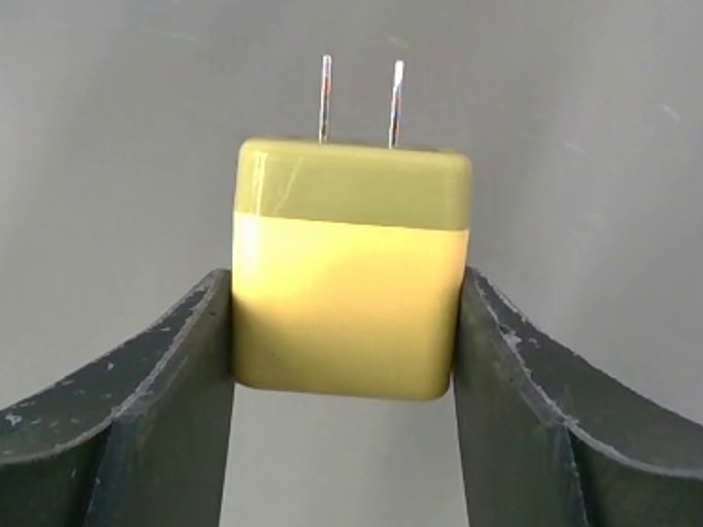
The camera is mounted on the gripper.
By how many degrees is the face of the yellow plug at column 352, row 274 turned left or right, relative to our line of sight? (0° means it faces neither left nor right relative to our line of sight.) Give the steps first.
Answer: Normal (right, down, forward): x=-0.02, y=0.18, z=-0.98
Result: left by 1°
